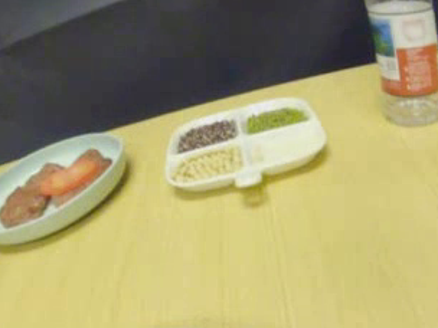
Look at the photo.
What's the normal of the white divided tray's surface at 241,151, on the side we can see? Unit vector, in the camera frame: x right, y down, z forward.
[-0.28, -0.84, -0.46]

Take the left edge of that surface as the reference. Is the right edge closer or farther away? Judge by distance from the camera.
Closer

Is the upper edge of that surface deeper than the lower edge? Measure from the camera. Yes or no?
Yes

